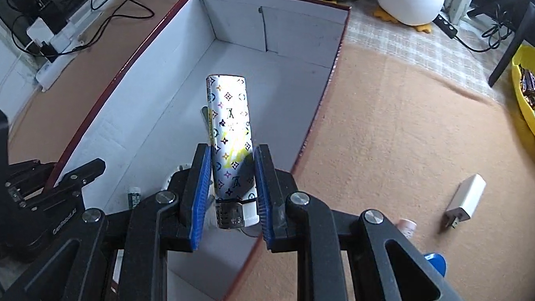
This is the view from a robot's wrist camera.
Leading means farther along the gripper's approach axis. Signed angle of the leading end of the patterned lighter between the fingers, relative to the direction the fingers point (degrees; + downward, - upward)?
-51
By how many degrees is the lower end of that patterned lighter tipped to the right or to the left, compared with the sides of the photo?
5 degrees right.
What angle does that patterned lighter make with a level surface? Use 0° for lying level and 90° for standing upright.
11 degrees.
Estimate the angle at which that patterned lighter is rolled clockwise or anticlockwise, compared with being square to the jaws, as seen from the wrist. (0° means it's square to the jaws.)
7 degrees anticlockwise.
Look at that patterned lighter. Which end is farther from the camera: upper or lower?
Upper.
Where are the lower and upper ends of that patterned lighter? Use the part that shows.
(239, 227) and (225, 74)
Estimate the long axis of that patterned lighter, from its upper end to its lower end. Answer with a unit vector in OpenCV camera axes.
[0.13, 0.98, -0.15]
